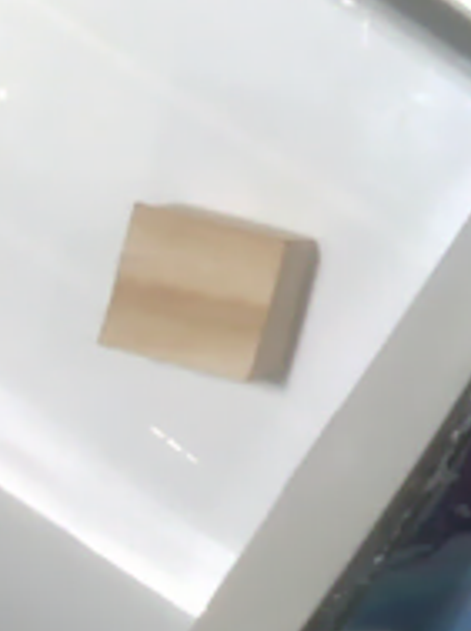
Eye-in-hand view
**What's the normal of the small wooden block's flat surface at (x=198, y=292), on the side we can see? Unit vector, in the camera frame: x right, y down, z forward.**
x=-0.19, y=-0.01, z=-0.98

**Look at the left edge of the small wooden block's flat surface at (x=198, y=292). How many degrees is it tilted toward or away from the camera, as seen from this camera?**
Away by 12°.

